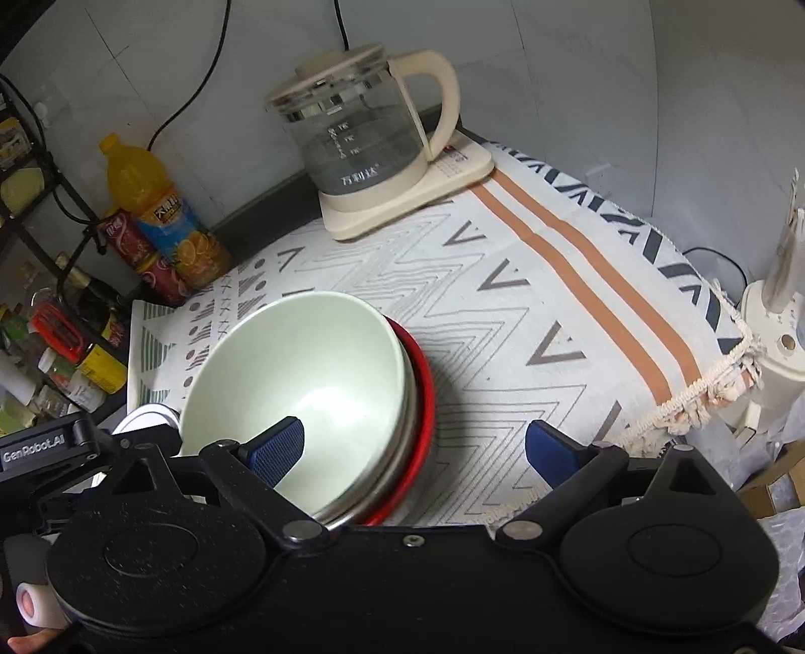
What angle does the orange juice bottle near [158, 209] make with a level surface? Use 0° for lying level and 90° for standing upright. 84°
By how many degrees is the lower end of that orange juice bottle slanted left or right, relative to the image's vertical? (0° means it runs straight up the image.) 38° right
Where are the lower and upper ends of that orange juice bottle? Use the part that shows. [217, 280] and [105, 137]
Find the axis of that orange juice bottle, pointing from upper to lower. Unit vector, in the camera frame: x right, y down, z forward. [0.39, 0.63, 0.68]
